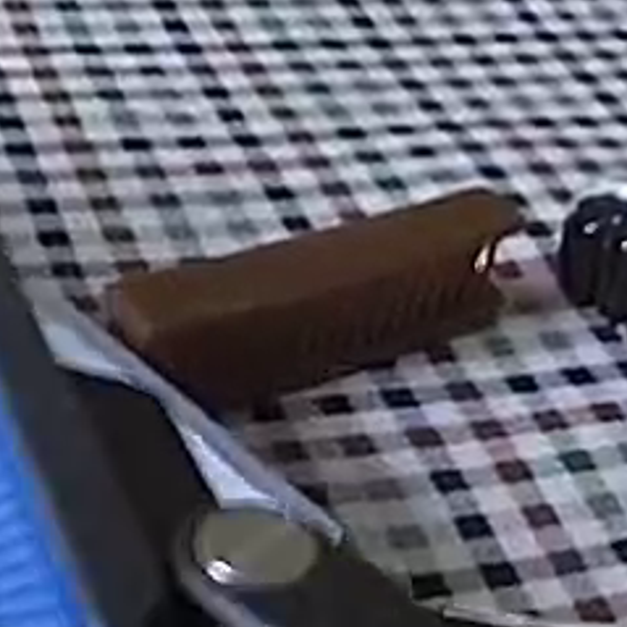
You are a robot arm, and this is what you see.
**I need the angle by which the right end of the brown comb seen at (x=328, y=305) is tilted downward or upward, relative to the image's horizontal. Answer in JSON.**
{"direction": "up", "degrees": 15}

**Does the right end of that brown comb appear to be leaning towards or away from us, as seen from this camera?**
away

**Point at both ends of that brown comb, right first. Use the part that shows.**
(x=548, y=239) and (x=104, y=362)

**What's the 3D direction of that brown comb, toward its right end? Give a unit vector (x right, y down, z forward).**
(0.76, -0.18, 0.62)

